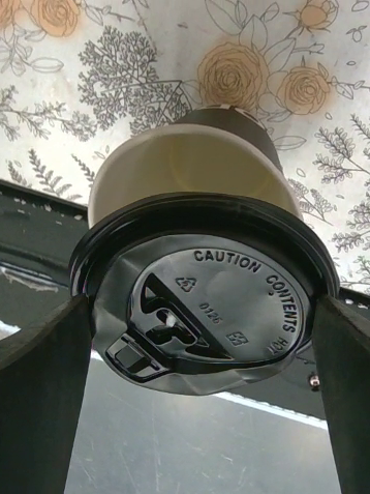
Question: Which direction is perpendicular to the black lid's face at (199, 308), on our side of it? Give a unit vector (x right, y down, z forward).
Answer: x=-0.11, y=0.55, z=-0.83

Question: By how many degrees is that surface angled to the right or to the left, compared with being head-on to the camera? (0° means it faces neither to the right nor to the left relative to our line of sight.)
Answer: 6 degrees left

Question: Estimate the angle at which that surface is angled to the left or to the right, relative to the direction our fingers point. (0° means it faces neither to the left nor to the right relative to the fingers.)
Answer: 4 degrees left

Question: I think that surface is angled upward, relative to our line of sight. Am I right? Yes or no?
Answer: No

